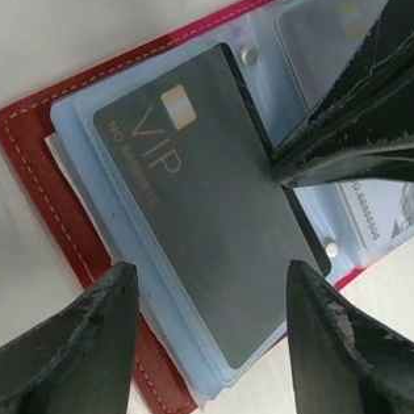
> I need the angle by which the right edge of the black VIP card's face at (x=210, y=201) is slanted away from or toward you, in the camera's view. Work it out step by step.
Normal (right, down, forward): x=0.49, y=-0.01, z=-0.87
Result: Away by 30 degrees.
